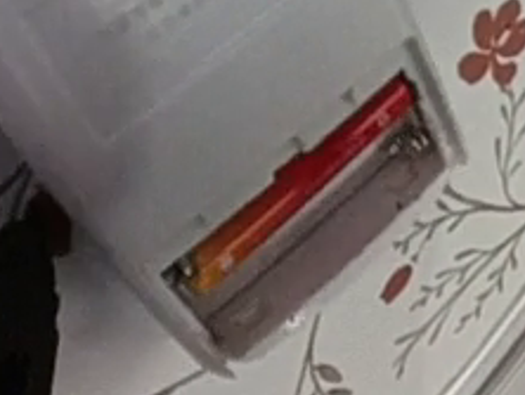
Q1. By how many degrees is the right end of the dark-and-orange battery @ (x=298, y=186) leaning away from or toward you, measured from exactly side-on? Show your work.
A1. Ends: right (x=412, y=86); left (x=181, y=283)
Axis, left to right (right, down, forward): [0.75, -0.64, 0.19]
Result: away from me by 14 degrees

